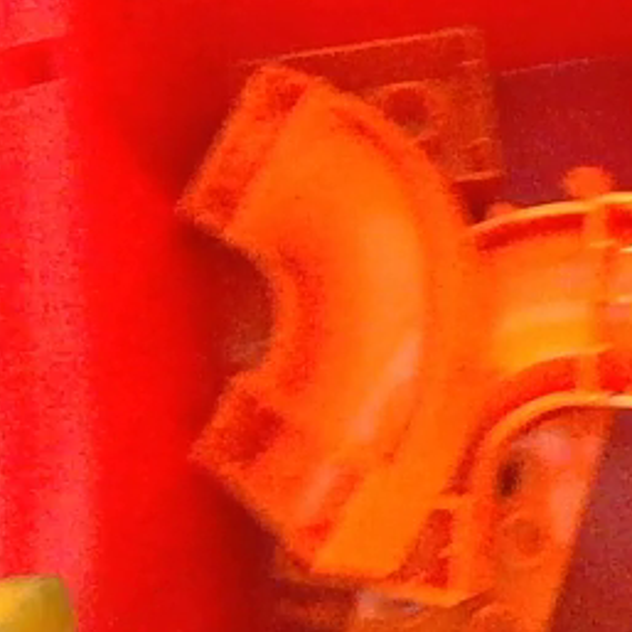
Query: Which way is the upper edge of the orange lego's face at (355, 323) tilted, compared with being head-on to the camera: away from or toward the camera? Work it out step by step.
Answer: Normal (right, down, forward): (-0.32, -0.26, -0.91)
Result: away
